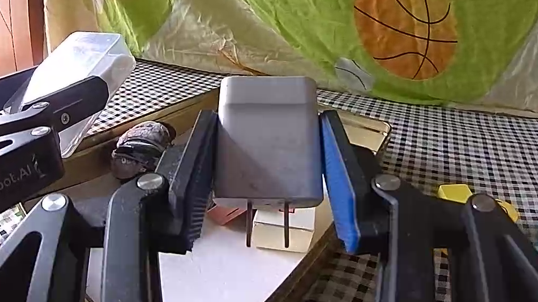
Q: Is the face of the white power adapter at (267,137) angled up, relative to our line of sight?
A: Yes.
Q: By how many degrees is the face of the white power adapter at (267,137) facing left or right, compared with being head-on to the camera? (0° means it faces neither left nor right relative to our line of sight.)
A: Left by 2 degrees.
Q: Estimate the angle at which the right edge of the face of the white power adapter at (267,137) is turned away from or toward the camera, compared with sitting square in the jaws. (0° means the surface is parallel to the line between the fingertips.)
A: Toward by 2 degrees.
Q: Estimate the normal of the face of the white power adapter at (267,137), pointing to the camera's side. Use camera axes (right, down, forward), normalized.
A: (-0.03, -0.26, -0.97)
